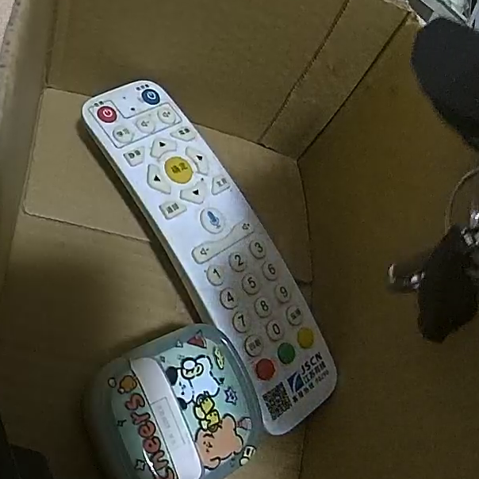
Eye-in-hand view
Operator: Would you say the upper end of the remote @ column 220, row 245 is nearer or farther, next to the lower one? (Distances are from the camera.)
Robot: farther
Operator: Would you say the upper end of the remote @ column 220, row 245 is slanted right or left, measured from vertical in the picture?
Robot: left
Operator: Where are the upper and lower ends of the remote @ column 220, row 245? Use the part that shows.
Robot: column 105, row 85 and column 308, row 419
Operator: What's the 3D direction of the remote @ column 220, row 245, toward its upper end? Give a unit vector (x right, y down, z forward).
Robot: x=-0.55, y=-0.83, z=0.12
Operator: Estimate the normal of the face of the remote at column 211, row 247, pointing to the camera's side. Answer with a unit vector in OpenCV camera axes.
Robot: x=0.42, y=-0.40, z=-0.81
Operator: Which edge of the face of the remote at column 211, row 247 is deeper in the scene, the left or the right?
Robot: the right edge
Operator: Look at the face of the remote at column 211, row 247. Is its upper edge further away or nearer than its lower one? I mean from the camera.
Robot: further away
